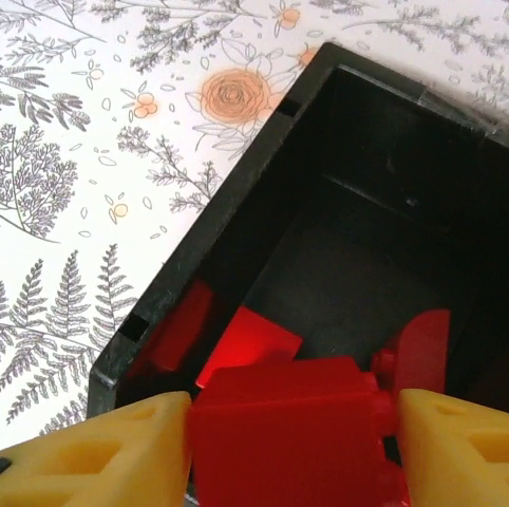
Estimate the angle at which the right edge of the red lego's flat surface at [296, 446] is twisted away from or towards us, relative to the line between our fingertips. 2° away
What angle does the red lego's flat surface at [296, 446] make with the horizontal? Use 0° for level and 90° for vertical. 18°
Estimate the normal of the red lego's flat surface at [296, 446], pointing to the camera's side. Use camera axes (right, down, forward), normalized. x=-0.05, y=-0.04, z=-1.00
